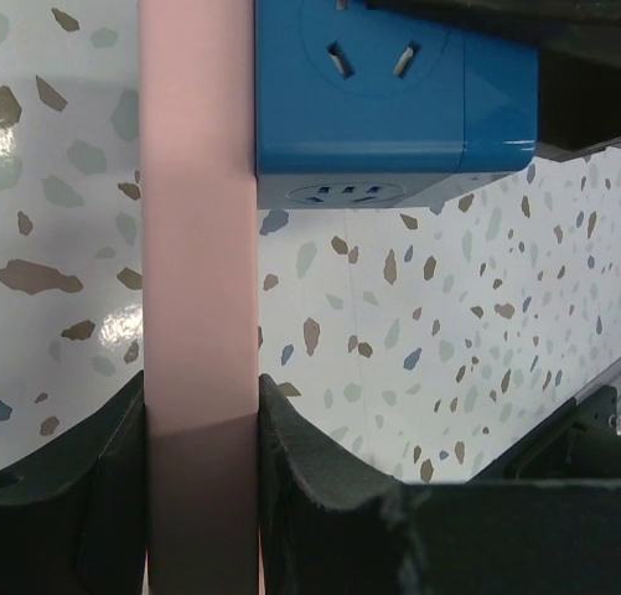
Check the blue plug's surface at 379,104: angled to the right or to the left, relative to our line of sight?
to the right
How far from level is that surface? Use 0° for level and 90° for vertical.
32°
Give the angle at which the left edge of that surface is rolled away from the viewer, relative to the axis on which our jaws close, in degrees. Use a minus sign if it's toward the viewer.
-1
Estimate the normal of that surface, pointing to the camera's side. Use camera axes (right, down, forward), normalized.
x=0.18, y=0.06, z=-0.98
